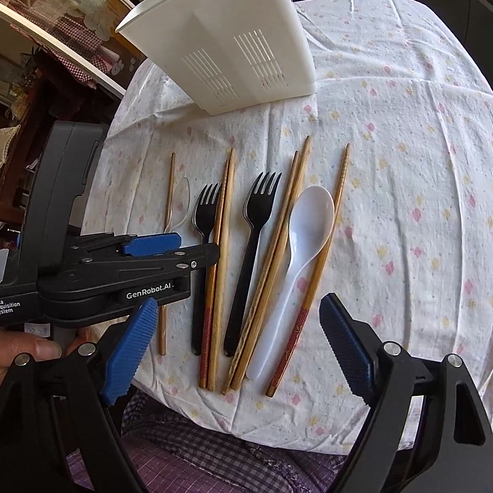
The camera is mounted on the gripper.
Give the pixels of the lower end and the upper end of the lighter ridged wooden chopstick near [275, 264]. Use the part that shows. [234, 389] and [307, 135]
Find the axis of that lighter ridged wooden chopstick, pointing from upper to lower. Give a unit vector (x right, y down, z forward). x=-0.28, y=0.96, z=-0.08
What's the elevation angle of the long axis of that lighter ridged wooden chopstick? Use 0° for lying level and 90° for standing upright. 1°
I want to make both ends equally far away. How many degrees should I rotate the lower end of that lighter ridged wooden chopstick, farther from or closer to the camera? Turn it 3° farther from the camera
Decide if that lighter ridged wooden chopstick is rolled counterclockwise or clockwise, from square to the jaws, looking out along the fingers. CW
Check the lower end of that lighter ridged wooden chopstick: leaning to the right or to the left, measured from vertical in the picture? Left
